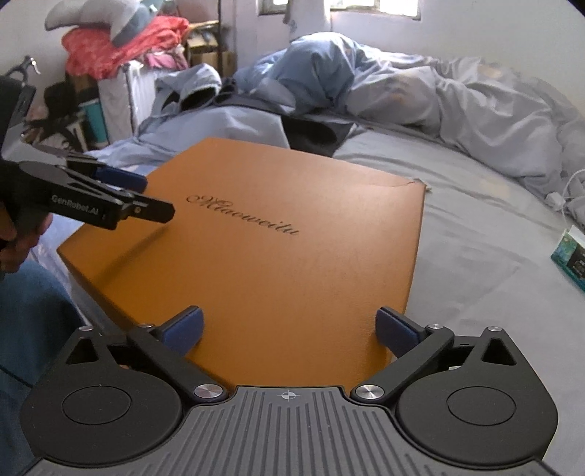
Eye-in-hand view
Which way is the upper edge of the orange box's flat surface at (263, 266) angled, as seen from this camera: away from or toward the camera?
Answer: Away from the camera
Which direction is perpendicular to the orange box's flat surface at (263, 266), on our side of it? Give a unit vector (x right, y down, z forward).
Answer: [0.00, -0.74, -0.68]
